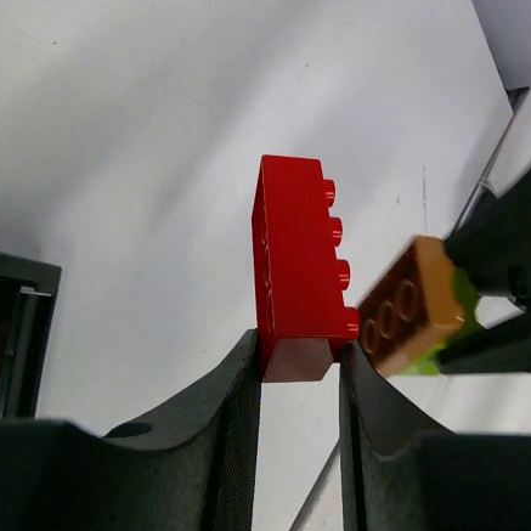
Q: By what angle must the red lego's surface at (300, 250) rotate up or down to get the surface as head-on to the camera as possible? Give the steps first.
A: Normal (right, down, forward): [0.26, -0.53, -0.81]
Result: Turn it down by 36 degrees
